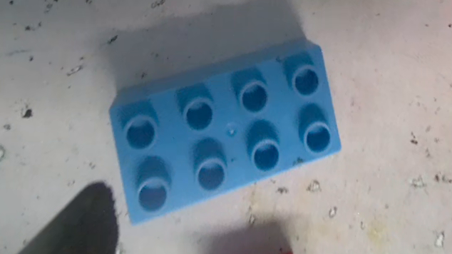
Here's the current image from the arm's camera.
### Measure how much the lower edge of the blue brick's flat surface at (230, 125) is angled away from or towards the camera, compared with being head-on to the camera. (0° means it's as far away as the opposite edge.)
15 degrees away.

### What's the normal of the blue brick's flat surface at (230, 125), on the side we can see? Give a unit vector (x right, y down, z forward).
(0.09, 0.27, -0.96)

